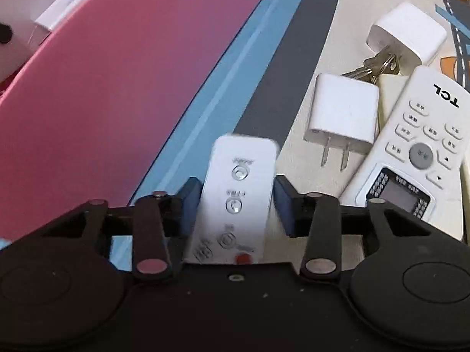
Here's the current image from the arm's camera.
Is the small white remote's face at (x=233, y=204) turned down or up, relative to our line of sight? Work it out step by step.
Normal (right, down, forward): x=-0.11, y=-0.24, z=-0.96
Result: Up.
